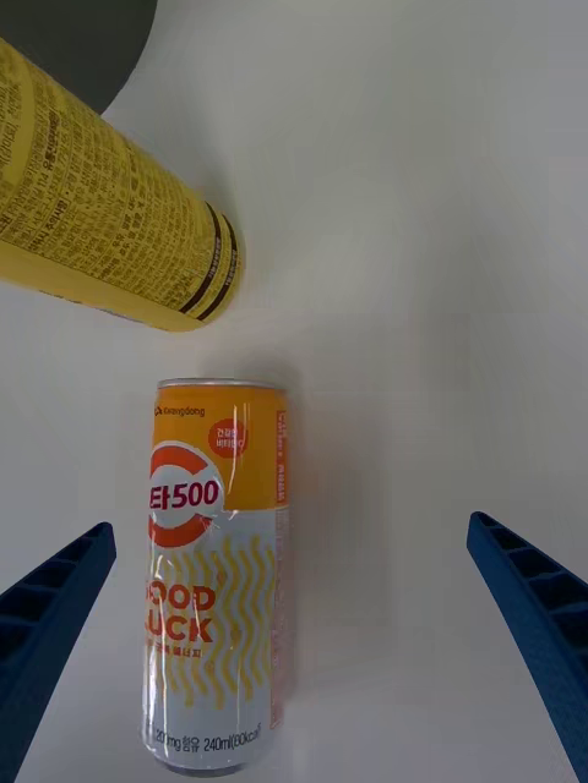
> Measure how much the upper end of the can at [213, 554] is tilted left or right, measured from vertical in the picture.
left by 1°
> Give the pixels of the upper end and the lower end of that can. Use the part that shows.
[208, 379] and [218, 774]
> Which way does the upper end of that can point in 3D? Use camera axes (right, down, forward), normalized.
(-0.04, -0.99, 0.09)
